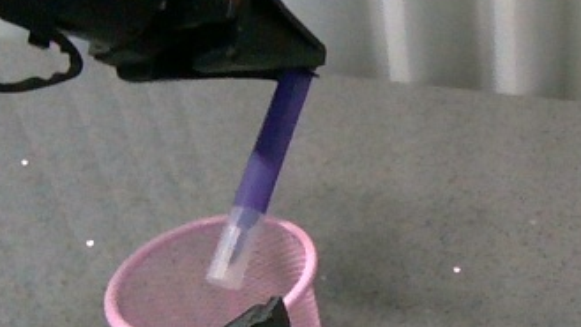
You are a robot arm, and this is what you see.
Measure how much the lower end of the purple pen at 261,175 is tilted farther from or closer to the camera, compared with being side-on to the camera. 9 deg farther
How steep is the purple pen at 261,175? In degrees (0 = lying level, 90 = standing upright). 54 deg
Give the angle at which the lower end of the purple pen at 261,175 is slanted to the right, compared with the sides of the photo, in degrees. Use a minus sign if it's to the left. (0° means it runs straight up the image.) -21
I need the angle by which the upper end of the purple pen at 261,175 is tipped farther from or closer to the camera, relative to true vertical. 18 deg farther
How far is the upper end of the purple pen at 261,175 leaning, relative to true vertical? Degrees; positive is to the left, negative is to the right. -33
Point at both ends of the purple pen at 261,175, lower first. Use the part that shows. 219,285 and 302,69
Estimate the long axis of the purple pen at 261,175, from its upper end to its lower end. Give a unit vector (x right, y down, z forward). [-0.35, 0.93, 0.13]
